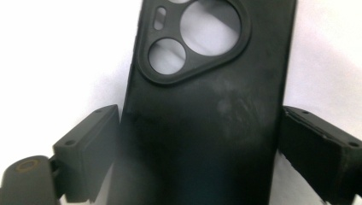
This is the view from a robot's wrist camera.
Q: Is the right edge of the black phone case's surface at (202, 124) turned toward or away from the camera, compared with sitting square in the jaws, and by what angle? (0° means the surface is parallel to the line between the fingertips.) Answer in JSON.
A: {"direction": "toward", "degrees": 1}
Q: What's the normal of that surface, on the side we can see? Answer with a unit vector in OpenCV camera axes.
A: (-0.01, -0.01, -1.00)
